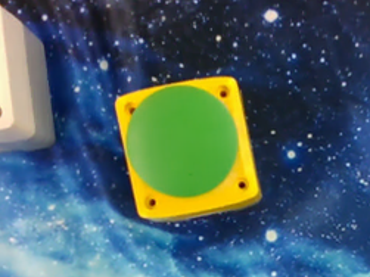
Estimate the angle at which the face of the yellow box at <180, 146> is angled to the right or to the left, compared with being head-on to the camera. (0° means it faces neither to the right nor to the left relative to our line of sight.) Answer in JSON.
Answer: {"direction": "left", "degrees": 9}
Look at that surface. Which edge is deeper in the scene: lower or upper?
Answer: Upper.
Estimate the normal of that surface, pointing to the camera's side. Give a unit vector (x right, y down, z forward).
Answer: (-0.14, -0.18, -0.97)
